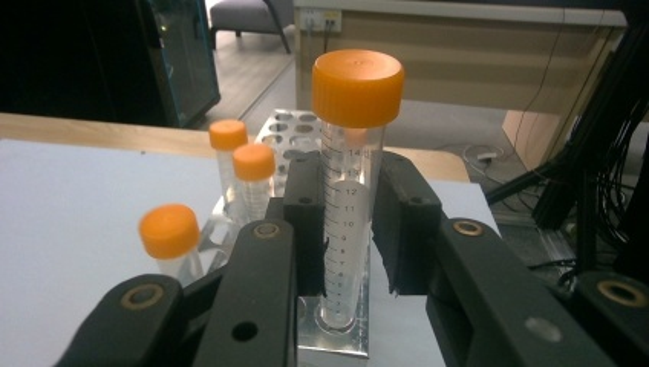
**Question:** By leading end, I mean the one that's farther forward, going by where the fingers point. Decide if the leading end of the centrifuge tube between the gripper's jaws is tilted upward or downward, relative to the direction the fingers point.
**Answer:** down

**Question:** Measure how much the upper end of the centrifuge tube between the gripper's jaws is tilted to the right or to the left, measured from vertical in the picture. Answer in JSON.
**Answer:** {"direction": "right", "degrees": 3}

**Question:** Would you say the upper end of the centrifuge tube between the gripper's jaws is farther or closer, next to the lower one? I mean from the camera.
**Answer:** closer

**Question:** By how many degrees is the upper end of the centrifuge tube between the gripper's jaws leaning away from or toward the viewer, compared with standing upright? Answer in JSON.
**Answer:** {"direction": "toward", "degrees": 2}

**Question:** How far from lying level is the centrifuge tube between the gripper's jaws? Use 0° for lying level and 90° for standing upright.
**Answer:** 88 degrees

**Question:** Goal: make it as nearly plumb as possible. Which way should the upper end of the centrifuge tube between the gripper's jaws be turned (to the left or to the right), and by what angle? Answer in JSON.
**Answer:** {"turn": "right", "degrees": 1}

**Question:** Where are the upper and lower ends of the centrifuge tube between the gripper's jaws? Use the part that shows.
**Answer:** (357, 50) and (341, 329)

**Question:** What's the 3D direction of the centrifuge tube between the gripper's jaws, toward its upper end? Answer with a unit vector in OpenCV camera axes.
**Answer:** [0.00, -0.80, -0.60]

